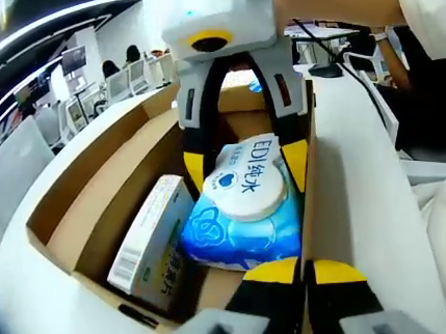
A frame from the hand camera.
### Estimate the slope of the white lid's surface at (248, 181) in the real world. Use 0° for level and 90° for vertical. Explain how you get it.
Normal (right, down, forward): (-0.35, -0.75, -0.56)
Up: (-0.29, -0.77, -0.57)
Result: 4°

